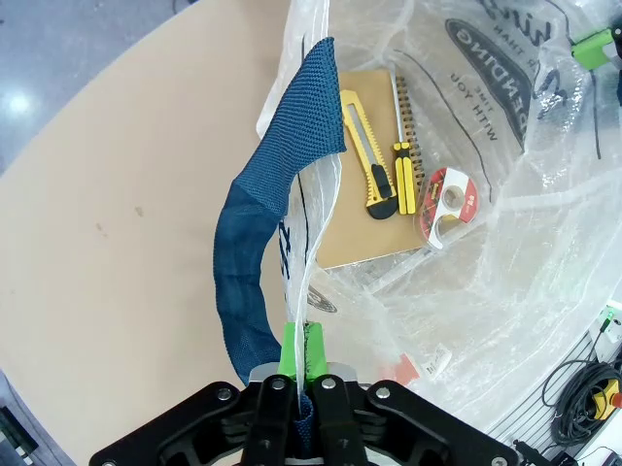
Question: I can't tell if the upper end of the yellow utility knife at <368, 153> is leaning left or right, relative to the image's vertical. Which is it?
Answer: Left.

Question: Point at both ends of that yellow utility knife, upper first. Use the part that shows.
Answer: <345, 89> and <389, 217>

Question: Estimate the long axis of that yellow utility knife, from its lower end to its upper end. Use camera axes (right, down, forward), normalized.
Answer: x=-0.32, y=-0.95, z=-0.06

